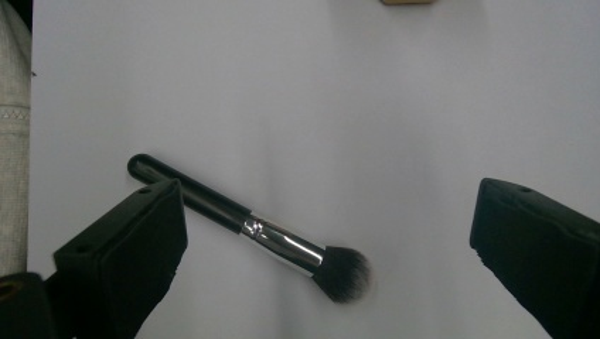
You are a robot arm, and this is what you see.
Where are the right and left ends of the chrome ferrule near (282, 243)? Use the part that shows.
(319, 266) and (245, 221)
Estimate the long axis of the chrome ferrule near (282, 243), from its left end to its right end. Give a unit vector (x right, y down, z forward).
[0.86, 0.50, -0.07]
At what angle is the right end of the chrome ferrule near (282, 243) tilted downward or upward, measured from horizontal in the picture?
31 deg downward
